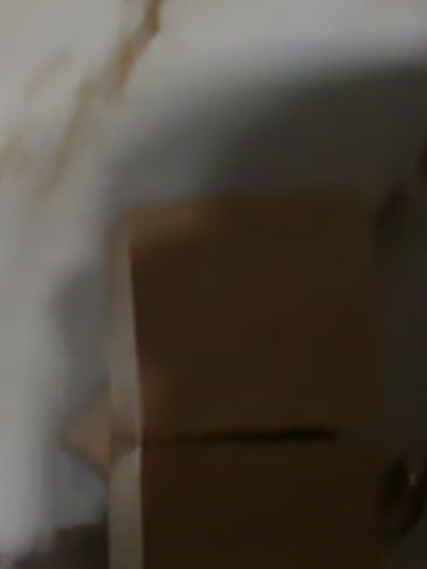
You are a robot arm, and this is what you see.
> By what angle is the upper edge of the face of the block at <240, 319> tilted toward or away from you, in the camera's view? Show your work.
Normal (right, down, forward): x=0.21, y=-0.07, z=-0.97
Result: 2° away from me
